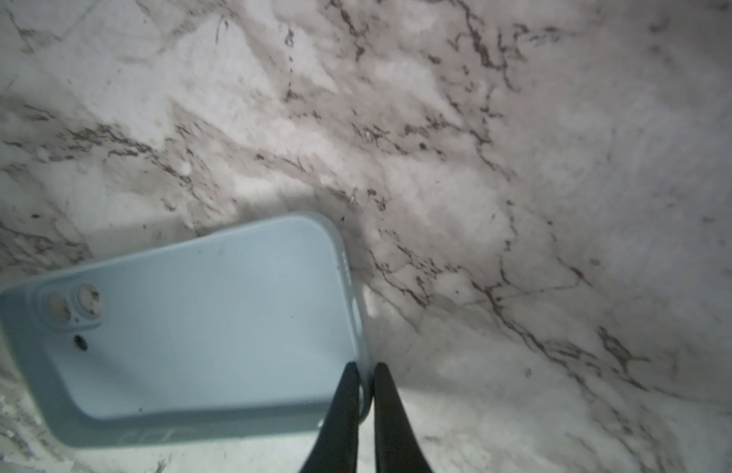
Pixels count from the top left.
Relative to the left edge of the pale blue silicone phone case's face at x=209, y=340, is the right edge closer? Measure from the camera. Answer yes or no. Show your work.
Normal (right, down, forward): (-0.17, 0.20, -0.96)
Result: yes
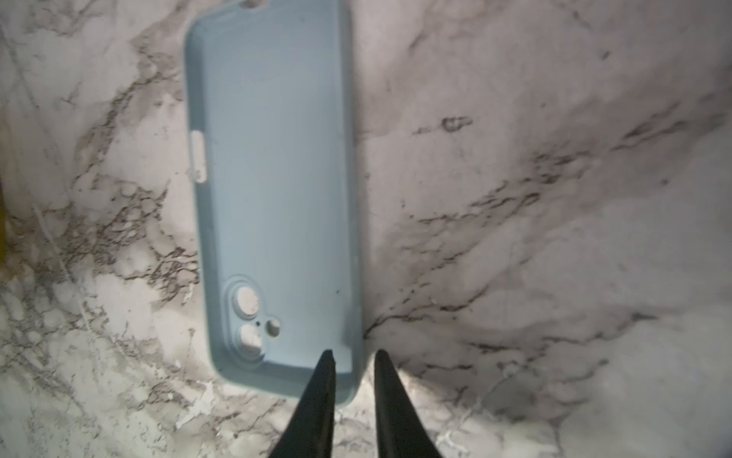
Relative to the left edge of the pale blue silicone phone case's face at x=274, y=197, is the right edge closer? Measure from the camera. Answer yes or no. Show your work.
Normal (right, down, forward): (-0.31, 0.15, -0.94)
Result: yes
